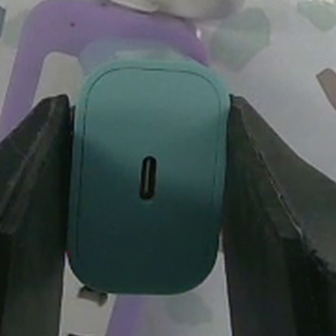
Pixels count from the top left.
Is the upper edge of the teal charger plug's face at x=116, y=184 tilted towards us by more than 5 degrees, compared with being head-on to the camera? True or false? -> True
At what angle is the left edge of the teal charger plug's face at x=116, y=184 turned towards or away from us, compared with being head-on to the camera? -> Towards by 2 degrees
